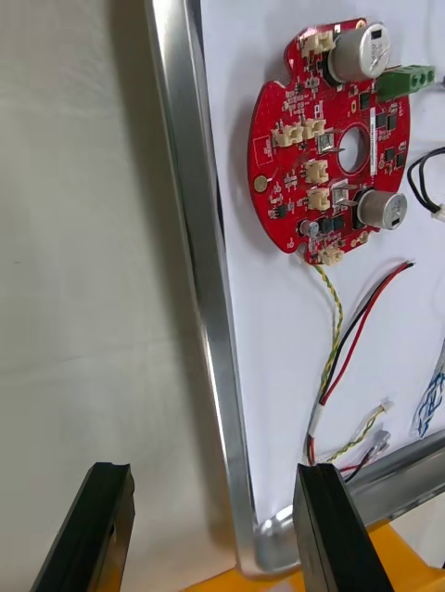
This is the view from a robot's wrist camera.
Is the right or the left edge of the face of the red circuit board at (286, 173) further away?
right
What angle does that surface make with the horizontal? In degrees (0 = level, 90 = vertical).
4°
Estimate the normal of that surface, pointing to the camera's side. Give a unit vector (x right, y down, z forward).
[0.42, 0.35, -0.84]
